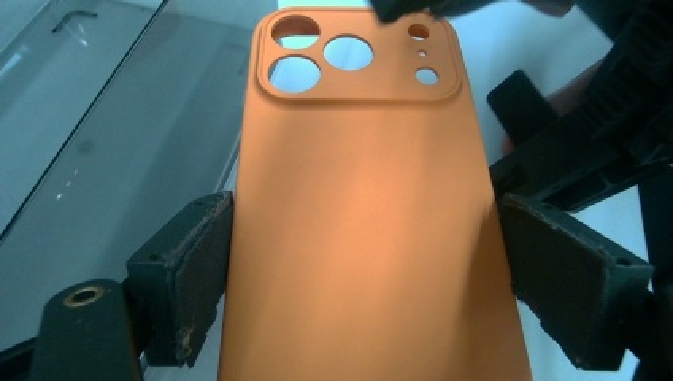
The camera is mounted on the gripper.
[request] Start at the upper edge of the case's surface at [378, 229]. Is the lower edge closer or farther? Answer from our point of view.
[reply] Closer.
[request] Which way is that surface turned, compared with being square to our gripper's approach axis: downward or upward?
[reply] Upward.
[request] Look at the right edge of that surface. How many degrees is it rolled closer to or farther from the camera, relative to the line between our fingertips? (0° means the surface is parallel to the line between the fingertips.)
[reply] 3° farther from the camera.
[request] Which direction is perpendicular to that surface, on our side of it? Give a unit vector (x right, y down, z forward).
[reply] x=0.05, y=-0.34, z=-0.94
